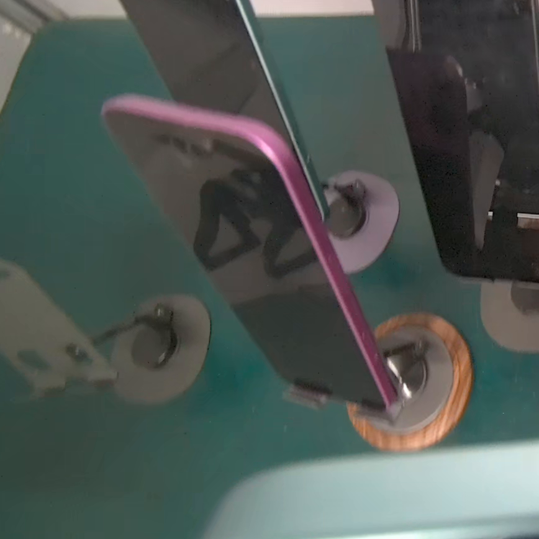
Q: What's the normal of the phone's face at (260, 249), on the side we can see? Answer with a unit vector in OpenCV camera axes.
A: x=-0.65, y=0.59, z=-0.48
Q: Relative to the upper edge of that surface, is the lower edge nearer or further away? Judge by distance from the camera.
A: Further away.
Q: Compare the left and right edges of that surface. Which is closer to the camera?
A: The right edge.
